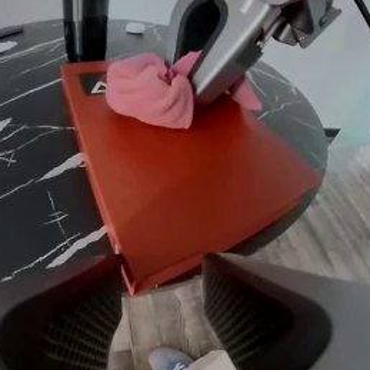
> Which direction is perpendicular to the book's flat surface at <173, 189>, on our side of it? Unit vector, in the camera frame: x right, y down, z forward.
[0.22, -0.61, -0.76]
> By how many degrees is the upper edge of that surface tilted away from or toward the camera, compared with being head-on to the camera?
Away by 37°.
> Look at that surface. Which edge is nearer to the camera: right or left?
Left.
